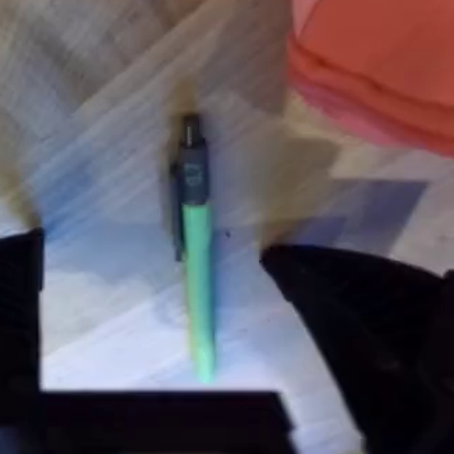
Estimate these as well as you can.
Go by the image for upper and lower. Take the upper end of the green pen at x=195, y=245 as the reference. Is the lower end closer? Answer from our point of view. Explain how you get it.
Ends: lower x=204, y=382; upper x=186, y=114
Axis, upper to lower (right, down, forward): x=0.01, y=0.77, z=0.64
Result: no

